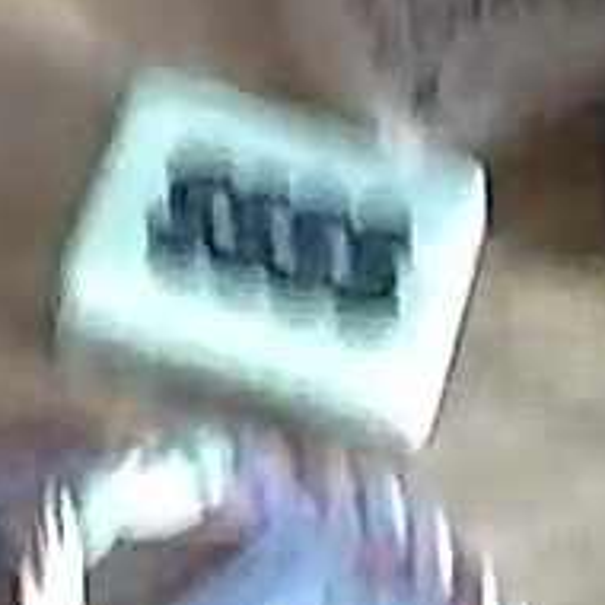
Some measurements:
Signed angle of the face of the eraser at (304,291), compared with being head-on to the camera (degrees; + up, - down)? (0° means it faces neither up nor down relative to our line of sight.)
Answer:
23
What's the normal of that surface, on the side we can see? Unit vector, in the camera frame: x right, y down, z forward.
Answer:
(0.14, -0.38, -0.91)
